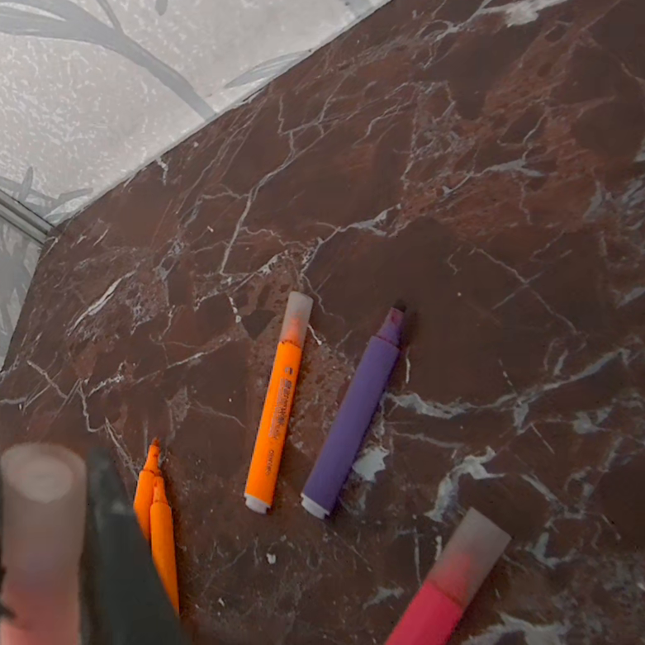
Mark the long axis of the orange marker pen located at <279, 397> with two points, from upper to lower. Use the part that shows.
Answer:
<302, 293> and <255, 510>
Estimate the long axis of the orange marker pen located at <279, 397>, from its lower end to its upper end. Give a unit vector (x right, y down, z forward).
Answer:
[0.22, -0.90, 0.37]
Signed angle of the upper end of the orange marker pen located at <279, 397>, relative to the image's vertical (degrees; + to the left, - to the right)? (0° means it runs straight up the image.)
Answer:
-12
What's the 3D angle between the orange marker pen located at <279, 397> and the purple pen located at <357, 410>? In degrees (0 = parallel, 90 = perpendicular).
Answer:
16°
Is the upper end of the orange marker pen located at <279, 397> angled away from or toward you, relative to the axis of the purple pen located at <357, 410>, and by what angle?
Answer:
12° away
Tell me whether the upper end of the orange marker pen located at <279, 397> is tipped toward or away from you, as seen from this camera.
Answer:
away
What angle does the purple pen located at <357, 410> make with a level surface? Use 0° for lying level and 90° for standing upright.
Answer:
0°
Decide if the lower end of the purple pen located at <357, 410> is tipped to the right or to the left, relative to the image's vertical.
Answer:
left
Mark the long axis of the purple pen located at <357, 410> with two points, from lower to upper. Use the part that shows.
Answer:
<313, 515> and <399, 309>
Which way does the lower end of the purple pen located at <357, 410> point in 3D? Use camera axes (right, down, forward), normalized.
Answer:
[-0.43, 0.89, -0.18]
